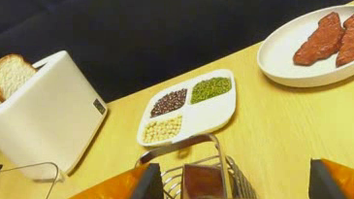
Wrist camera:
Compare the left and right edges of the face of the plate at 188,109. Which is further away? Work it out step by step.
Normal (right, down, forward): x=-0.49, y=-0.73, z=-0.48
Result: the left edge
